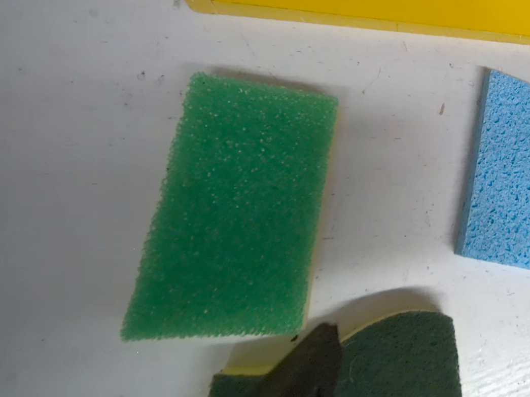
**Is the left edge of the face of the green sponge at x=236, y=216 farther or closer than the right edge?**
Farther

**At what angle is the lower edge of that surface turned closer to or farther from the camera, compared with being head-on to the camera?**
3° closer to the camera

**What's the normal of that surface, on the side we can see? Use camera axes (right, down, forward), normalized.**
x=-0.14, y=-0.08, z=-0.99

